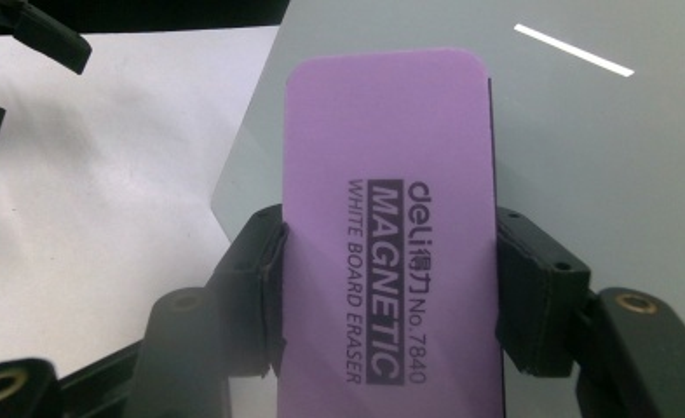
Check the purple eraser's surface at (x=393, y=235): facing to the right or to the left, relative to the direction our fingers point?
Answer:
left
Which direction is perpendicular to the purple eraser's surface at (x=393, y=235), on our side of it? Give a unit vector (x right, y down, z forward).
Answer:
(-0.15, -0.15, -0.98)
